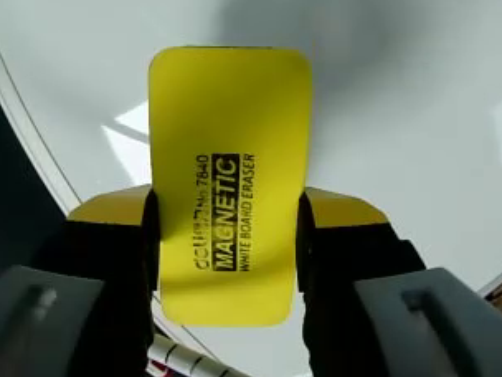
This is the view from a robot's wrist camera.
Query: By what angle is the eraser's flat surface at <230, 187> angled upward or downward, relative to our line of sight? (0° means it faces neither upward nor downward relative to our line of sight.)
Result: 23° downward
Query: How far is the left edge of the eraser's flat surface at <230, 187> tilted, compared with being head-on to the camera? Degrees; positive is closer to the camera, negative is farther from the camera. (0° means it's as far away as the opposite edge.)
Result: 1
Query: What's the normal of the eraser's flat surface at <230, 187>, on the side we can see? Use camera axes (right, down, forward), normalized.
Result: (0.07, 0.39, -0.92)
